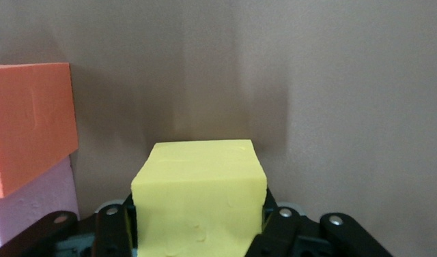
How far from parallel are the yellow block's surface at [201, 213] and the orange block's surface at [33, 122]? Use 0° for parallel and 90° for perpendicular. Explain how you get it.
Normal (right, down, forward): [0.05, 0.25, -0.97]
Other normal: [1.00, -0.02, -0.05]
Result: 85°
